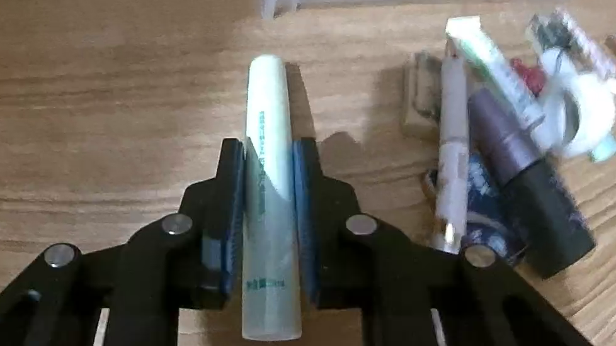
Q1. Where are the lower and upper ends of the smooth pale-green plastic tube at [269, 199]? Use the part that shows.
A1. [276, 341] and [263, 54]

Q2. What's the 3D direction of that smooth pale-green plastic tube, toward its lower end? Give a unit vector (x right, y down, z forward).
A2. [0.10, 0.85, -0.52]

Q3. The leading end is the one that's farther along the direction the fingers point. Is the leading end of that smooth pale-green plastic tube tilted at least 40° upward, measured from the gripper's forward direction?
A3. No.

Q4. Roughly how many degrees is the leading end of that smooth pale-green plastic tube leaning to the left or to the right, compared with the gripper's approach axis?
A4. 2° left.

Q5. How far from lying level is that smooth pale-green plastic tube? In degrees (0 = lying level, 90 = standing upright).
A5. 8°.

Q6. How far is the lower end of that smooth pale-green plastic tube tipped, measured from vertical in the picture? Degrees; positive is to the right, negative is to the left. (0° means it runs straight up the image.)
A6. 3

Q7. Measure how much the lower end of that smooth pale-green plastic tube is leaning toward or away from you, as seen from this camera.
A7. 32° toward.

